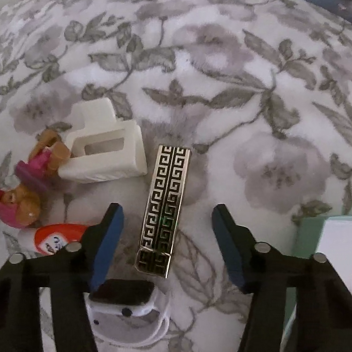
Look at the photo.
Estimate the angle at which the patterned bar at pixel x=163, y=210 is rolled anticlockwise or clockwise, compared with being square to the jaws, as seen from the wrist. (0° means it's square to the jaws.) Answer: 14 degrees clockwise.
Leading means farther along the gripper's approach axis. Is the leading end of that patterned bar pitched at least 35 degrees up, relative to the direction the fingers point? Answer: Yes.
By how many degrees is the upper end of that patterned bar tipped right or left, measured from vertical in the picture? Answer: 13 degrees right.
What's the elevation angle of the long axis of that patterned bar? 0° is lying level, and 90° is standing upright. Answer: 0 degrees.
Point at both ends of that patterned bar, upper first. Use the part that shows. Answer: x=177, y=146 and x=149, y=274
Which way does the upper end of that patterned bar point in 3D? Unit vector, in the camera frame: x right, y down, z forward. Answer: [0.20, -0.97, 0.16]
